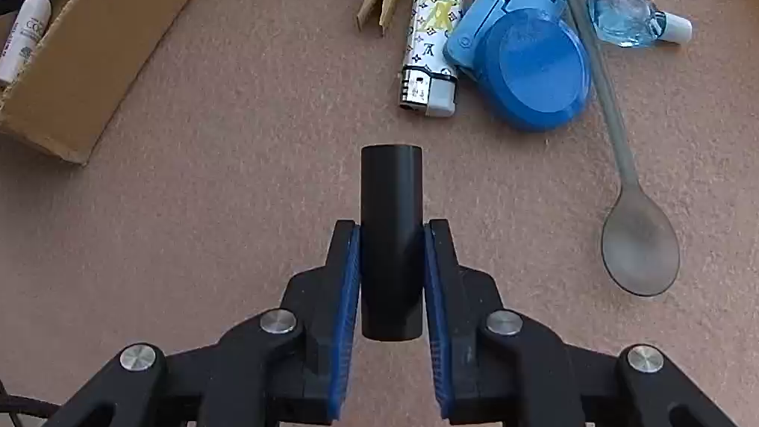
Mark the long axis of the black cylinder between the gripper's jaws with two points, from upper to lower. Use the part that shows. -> (392, 145) and (391, 340)
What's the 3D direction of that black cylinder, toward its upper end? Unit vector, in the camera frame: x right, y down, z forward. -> (0.01, -1.00, 0.02)
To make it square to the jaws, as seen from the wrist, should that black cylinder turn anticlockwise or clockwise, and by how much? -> 0 degrees
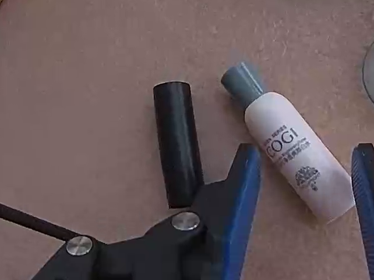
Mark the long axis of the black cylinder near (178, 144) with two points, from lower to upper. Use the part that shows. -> (187, 207) and (172, 81)
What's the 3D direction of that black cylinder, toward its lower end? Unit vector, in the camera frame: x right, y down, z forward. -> (0.10, 0.99, -0.11)
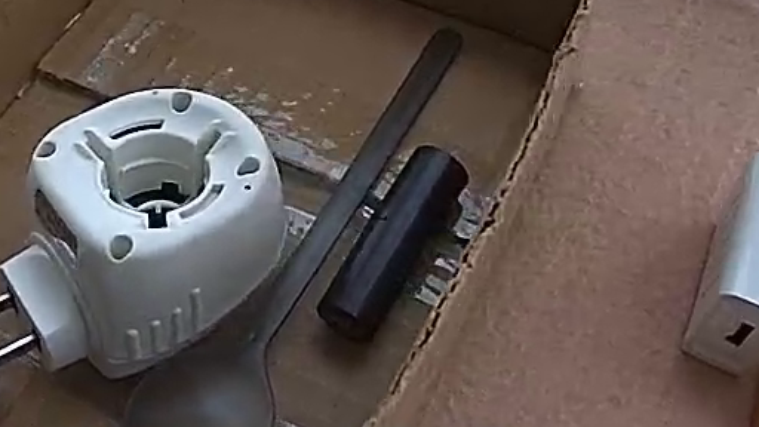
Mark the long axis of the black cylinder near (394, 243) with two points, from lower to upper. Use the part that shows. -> (336, 331) and (450, 154)
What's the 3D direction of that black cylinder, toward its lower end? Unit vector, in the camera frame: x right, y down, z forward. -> (-0.50, 0.76, -0.41)
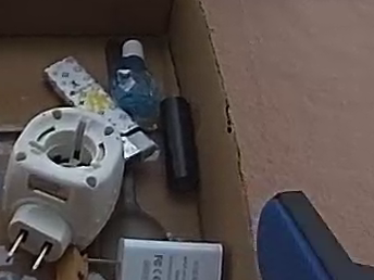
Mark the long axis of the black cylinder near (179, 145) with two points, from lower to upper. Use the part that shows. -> (186, 196) and (171, 94)
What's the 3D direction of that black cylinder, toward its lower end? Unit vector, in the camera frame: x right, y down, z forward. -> (0.14, 0.89, -0.44)
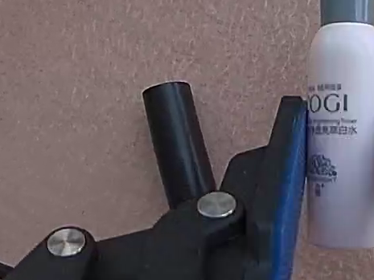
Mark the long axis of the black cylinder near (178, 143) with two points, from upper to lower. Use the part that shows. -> (165, 82) and (194, 203)
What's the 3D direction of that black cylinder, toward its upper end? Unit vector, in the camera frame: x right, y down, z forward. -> (-0.22, -0.97, 0.11)
